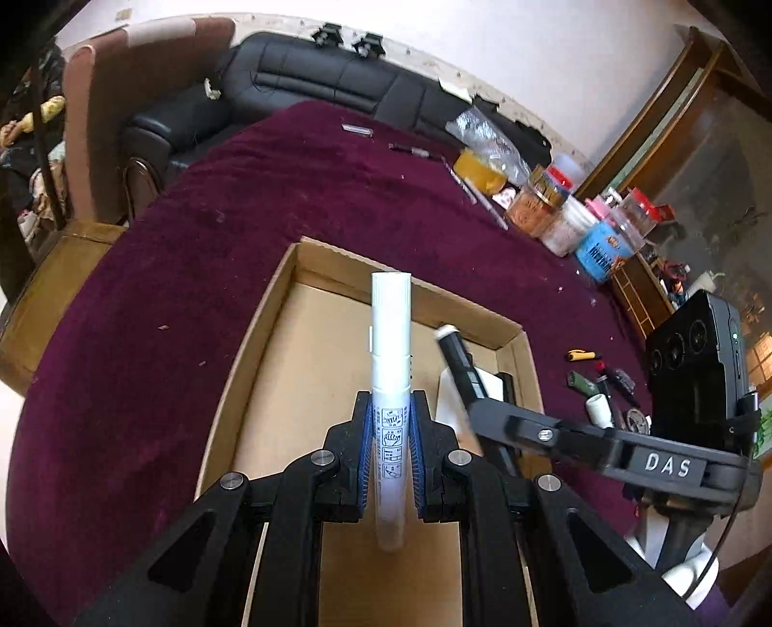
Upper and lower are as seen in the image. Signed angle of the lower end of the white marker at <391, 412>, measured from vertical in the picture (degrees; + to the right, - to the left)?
-1

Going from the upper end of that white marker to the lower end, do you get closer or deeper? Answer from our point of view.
Deeper

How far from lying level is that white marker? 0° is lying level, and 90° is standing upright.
41°

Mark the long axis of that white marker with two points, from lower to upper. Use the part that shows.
<389, 551> and <392, 271>

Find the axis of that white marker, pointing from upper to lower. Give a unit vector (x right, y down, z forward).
[0.00, 0.99, 0.14]

